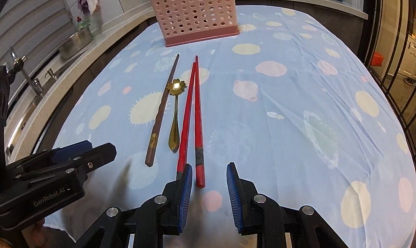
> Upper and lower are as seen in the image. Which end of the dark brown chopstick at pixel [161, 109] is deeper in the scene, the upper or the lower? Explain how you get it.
Ends: lower [148, 166]; upper [178, 54]
Axis, upper to lower (right, down, forward): (0.00, 0.77, -0.64)
Result: Upper
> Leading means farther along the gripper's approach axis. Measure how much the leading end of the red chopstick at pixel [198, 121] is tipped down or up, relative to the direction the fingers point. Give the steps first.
Ends: upper [196, 55]; lower [200, 187]
Axis, lower to upper (right, down, forward): (-0.06, -0.77, 0.64)
Fingers: (0.00, -0.23, 0.97)
Result: 37 degrees up
